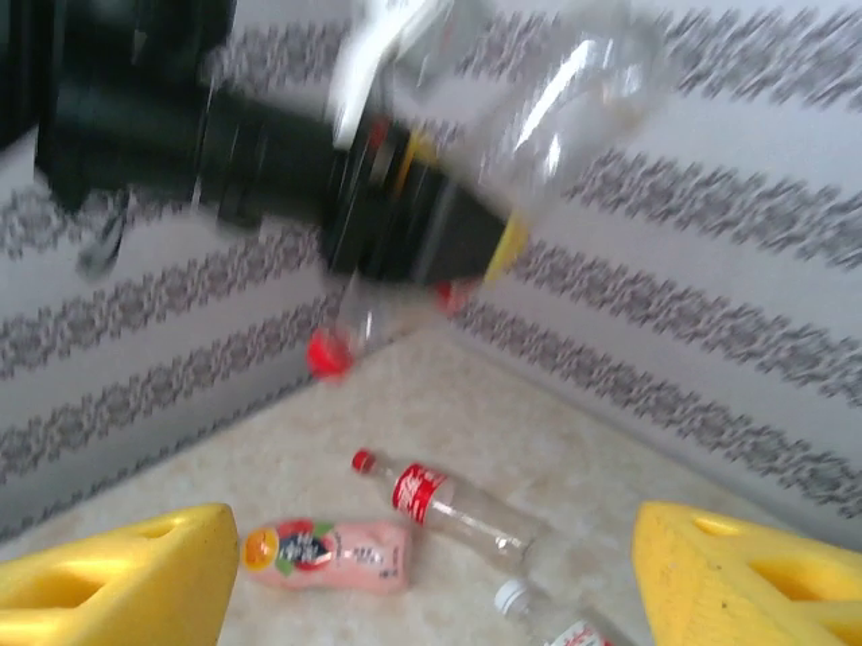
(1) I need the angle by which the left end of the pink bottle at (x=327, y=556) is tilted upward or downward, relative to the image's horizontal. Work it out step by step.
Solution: Ends: left (x=241, y=556); right (x=410, y=555)
Result: 0°
